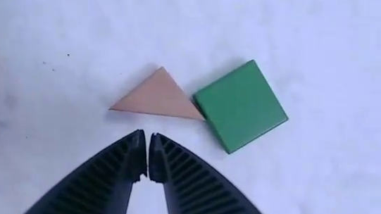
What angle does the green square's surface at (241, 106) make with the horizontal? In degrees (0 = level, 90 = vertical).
2 degrees

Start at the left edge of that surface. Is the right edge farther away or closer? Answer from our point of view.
farther away

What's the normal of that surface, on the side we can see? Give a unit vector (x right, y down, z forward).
[0.10, 0.02, -0.99]

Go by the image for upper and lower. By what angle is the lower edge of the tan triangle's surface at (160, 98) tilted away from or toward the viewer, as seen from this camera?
4 degrees away

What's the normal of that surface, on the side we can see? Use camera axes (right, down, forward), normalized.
[0.14, 0.09, -0.99]

